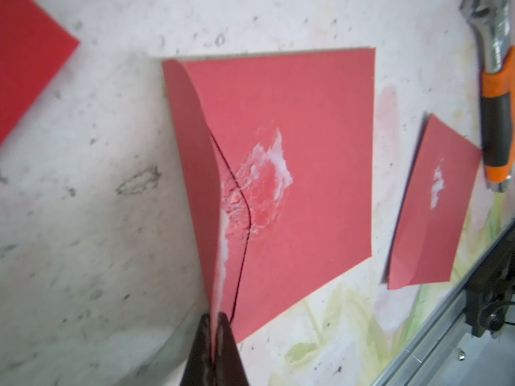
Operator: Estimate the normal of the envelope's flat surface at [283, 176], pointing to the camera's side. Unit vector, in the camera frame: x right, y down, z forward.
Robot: x=0.60, y=0.15, z=-0.78
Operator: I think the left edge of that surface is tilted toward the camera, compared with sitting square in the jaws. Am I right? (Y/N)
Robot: Y
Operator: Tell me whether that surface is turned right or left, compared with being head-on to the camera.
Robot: right
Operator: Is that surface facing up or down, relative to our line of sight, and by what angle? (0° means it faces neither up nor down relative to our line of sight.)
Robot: 8 degrees down
